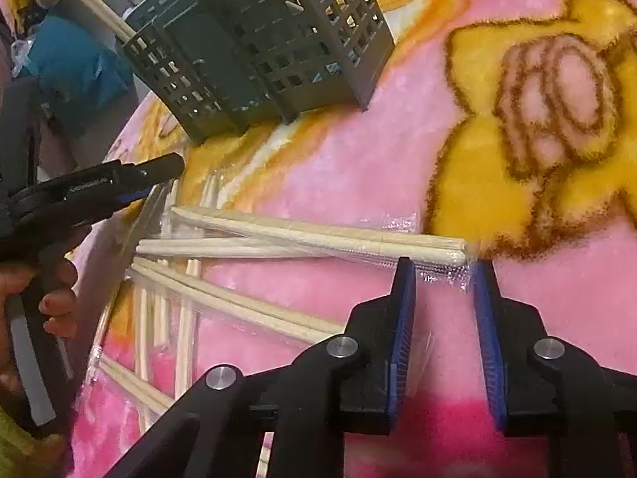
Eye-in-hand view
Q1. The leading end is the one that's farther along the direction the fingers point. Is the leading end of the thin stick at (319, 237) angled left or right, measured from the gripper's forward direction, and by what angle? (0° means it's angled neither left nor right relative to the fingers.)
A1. 67 degrees left

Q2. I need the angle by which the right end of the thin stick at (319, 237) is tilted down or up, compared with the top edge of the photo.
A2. 8 degrees down

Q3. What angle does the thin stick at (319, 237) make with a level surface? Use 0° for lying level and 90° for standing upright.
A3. 2 degrees

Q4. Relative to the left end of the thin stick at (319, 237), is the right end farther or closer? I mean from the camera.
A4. Closer

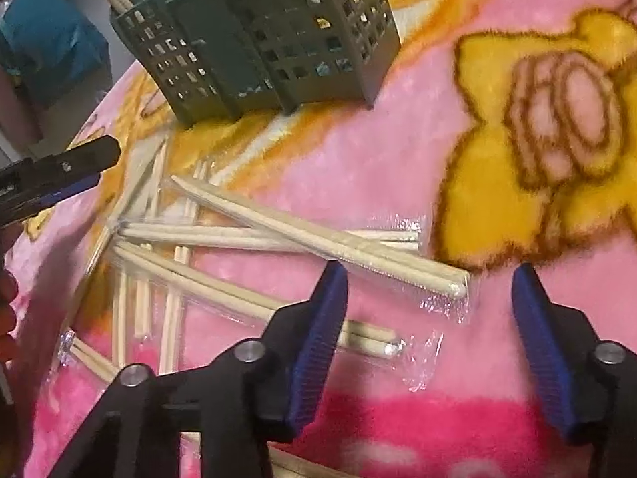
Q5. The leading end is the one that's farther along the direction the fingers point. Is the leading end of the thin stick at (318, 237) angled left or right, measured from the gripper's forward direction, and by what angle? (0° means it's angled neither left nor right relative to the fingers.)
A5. 61 degrees left

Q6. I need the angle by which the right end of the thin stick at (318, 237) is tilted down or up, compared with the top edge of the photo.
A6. 20 degrees down

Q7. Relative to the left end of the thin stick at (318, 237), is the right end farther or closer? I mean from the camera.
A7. Closer

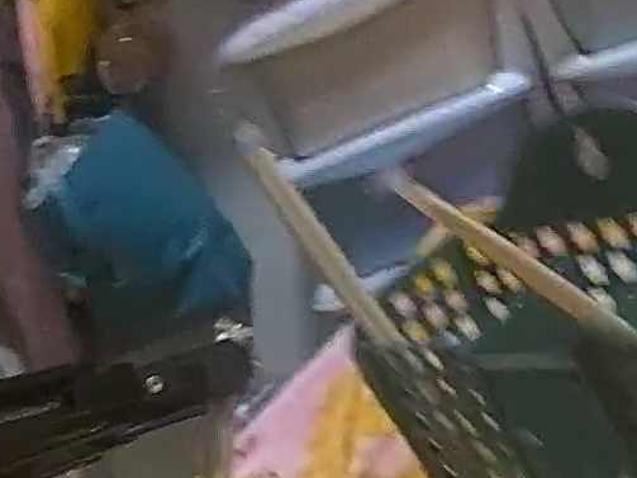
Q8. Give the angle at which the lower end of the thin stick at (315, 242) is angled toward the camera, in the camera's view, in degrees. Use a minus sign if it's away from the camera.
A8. 0

